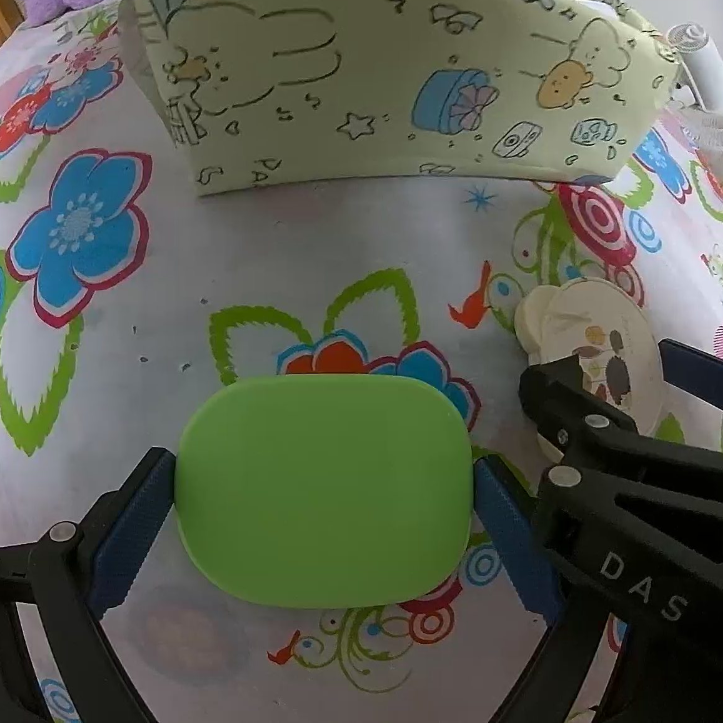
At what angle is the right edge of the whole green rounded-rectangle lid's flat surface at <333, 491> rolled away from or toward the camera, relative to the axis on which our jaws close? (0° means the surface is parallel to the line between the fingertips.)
1° toward.
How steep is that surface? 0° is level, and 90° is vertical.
1°.
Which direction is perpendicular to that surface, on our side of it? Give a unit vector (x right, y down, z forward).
[0.10, -0.20, -0.97]
